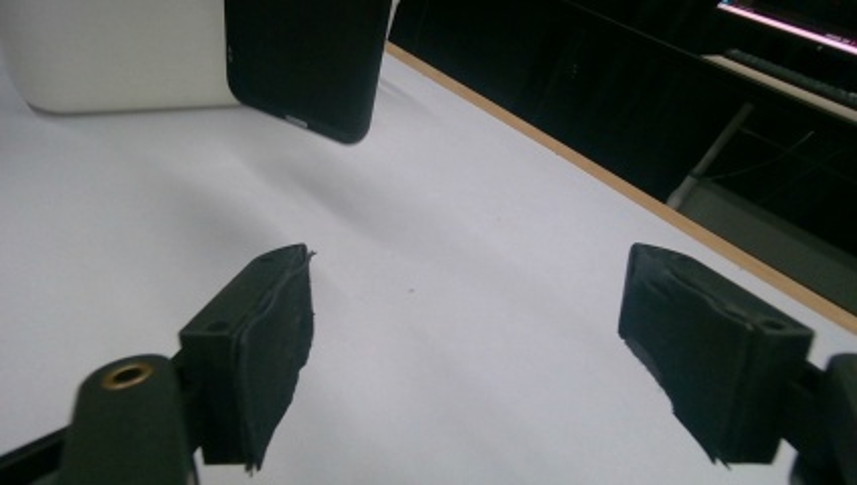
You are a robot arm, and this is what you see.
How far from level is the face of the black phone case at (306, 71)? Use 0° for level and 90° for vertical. 85 deg.
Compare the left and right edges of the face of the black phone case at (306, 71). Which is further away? The left edge.
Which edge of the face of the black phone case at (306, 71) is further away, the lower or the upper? The lower edge.
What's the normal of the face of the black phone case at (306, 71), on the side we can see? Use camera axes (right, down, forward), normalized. [-0.21, 0.48, -0.85]
